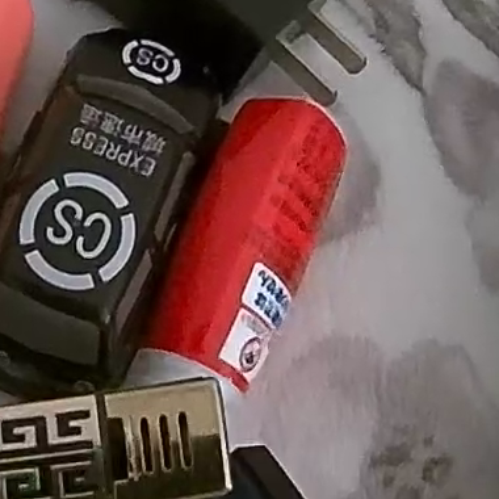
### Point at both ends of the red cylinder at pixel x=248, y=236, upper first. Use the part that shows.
x=299, y=97 and x=190, y=373

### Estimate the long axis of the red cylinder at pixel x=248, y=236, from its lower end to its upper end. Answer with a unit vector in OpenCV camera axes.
x=0.35, y=-0.85, z=0.39

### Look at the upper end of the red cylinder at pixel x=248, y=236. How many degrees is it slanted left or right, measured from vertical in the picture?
Right by 22 degrees.

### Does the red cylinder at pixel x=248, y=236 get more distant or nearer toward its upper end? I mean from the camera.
More distant.

